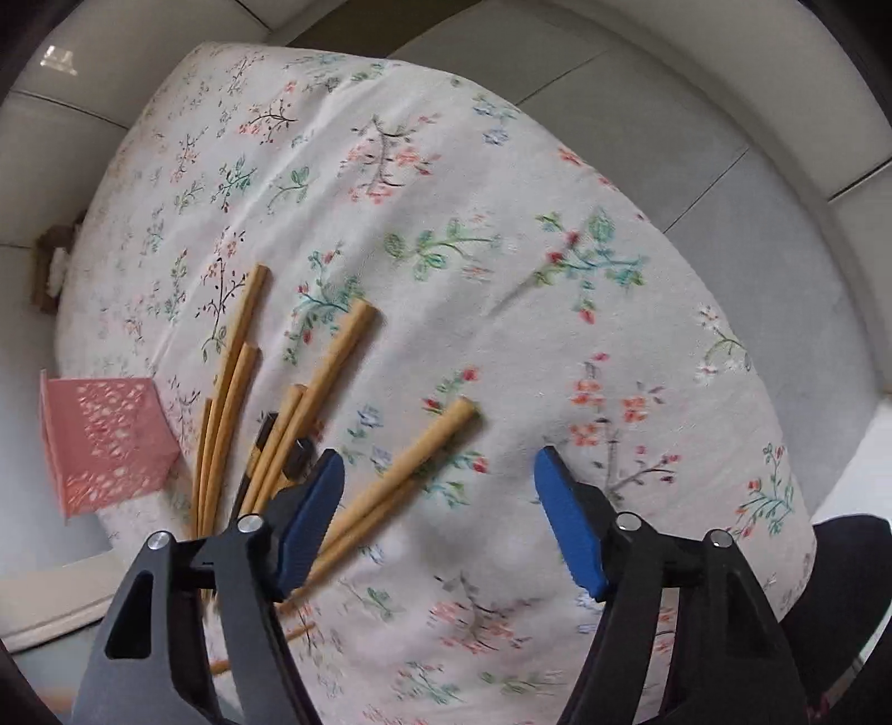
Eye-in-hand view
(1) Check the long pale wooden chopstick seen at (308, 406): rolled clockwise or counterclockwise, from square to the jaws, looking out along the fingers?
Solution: Clockwise
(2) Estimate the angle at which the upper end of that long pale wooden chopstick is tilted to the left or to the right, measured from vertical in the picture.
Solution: To the right by 29 deg
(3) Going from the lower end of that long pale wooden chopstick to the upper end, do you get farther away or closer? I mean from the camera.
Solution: Closer
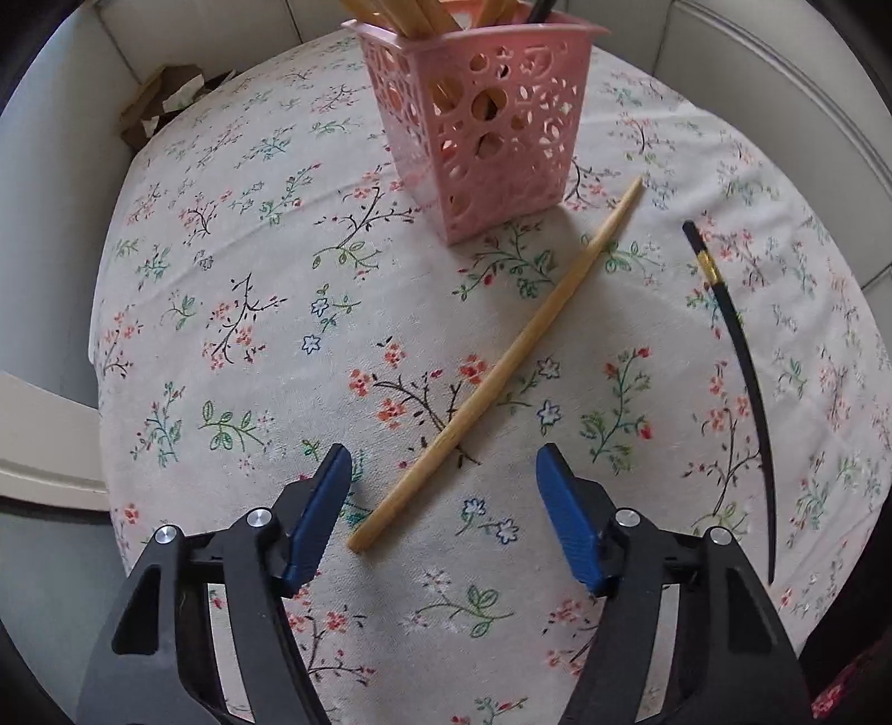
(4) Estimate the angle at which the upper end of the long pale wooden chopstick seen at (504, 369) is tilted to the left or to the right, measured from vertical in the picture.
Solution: To the right by 38 deg
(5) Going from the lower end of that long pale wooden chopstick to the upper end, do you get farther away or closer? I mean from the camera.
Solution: Farther away
